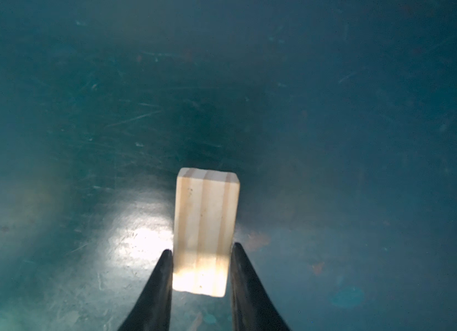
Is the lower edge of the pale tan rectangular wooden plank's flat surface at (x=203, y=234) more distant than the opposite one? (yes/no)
Yes
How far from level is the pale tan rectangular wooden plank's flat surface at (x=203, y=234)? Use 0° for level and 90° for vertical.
4 deg
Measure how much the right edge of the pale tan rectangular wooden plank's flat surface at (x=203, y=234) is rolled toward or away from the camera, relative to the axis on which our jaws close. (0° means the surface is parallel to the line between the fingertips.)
Toward by 4 deg
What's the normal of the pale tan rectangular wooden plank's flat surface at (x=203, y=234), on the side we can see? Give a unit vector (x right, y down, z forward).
x=0.12, y=0.23, z=-0.97
